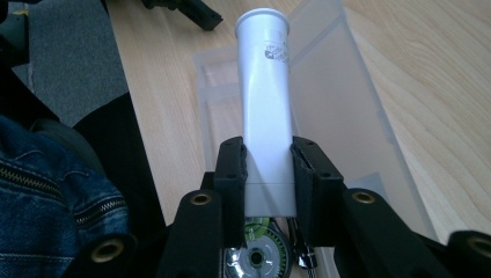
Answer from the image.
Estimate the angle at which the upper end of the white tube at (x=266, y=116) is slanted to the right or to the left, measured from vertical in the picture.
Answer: left by 2 degrees
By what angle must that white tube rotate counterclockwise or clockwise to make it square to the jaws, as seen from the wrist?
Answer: turn it CW by 2 degrees
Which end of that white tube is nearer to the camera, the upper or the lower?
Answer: lower
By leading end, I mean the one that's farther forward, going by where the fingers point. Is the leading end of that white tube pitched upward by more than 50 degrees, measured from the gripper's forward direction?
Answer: yes
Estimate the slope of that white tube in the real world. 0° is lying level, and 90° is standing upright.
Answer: 9 degrees
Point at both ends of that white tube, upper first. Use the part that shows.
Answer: (x=262, y=9) and (x=270, y=216)
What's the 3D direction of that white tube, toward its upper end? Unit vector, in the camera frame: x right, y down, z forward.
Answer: x=-0.02, y=-0.98, z=0.20
